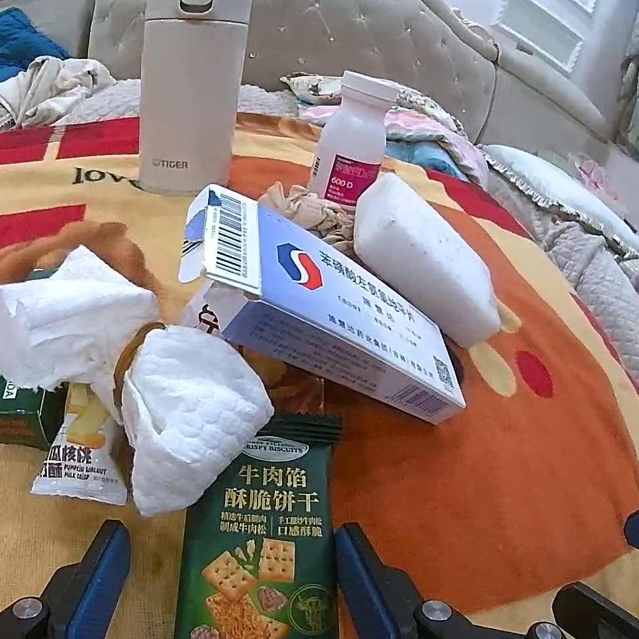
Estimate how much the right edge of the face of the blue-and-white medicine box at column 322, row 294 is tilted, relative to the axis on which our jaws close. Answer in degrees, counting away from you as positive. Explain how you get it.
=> Normal (right, down, forward): x=0.67, y=-0.51, z=-0.53
Line between the fingertips: x=0.97, y=0.04, z=0.22
Result: 31
